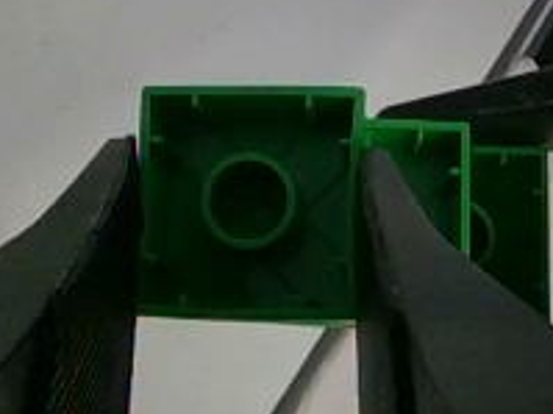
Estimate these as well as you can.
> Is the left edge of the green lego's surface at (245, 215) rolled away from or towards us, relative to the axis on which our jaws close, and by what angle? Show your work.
Normal (right, down, forward): [-0.02, -0.03, -1.00]
Line between the fingertips: [1.00, 0.01, -0.02]
Result: 0°.
